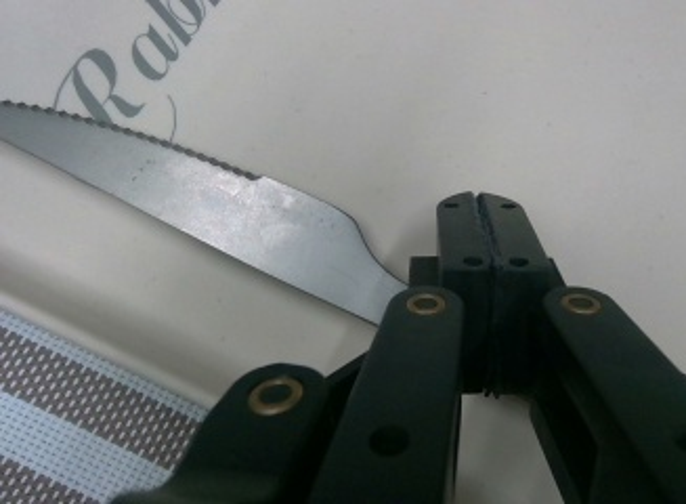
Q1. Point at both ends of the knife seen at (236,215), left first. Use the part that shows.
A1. (1,103) and (401,293)

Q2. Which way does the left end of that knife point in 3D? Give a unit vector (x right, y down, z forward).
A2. [-0.88, -0.43, 0.20]

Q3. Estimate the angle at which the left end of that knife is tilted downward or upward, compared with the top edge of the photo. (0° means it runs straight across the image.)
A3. Up by 25 deg.

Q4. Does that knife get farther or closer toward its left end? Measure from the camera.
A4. Farther.

